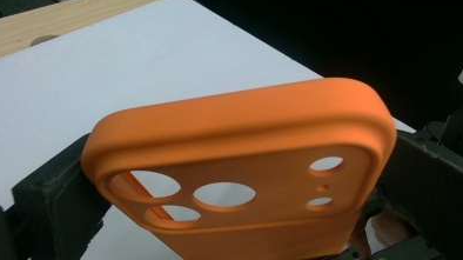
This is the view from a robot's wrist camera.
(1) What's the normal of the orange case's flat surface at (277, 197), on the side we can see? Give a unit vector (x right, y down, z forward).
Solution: (0.04, 0.75, -0.66)
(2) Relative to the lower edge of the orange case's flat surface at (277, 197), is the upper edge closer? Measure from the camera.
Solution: yes
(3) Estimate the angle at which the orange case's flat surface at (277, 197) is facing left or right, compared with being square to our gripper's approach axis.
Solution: 2 deg right
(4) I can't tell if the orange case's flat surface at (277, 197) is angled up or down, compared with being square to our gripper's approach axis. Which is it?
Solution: down
